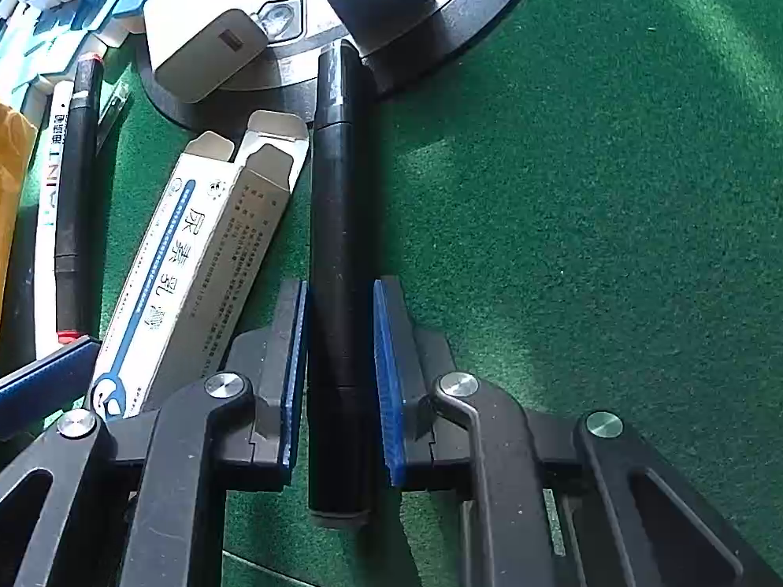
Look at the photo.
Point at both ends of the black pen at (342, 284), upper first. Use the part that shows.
(342, 39) and (339, 526)
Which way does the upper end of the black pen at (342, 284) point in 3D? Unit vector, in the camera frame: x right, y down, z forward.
x=-0.04, y=-0.95, z=0.30
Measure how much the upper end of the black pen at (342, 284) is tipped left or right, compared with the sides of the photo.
0°
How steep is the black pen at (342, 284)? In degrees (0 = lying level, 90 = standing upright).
5°
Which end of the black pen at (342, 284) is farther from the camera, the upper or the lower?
upper
